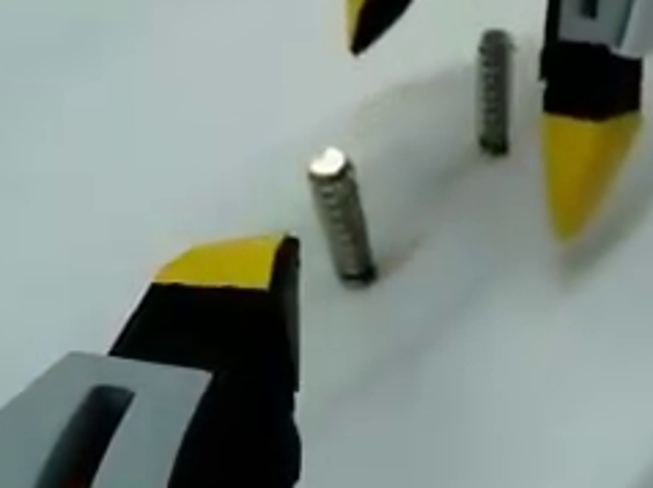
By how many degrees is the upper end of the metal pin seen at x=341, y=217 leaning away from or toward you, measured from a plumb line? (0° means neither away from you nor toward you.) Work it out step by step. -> Ends: upper x=325, y=149; lower x=360, y=284
Axis, lower to upper (right, down, forward): [-0.18, -0.67, -0.72]
Up: [-0.20, -0.63, -0.75]
Result: Away by 3 degrees
